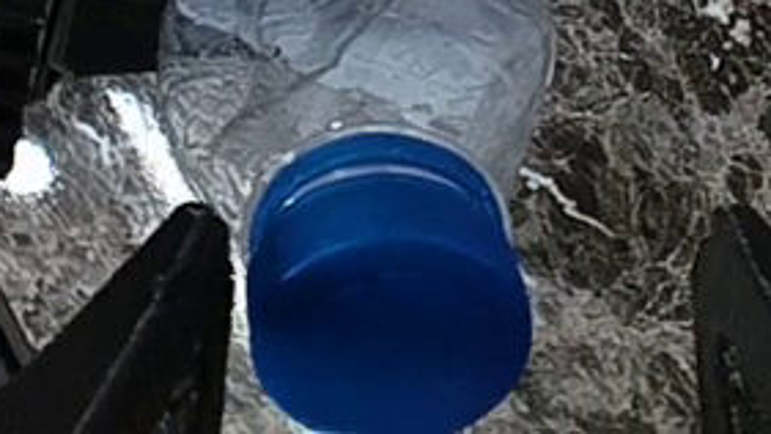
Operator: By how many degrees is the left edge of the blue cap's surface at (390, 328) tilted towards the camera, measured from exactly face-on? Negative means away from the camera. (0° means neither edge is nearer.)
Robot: 0
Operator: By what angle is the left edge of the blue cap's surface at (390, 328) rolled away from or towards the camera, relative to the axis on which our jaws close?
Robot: towards the camera by 4 deg
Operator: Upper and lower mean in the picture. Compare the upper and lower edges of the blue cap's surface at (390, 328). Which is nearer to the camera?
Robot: the upper edge
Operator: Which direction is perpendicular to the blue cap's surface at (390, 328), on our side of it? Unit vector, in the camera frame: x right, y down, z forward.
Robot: [-0.01, 0.43, -0.90]
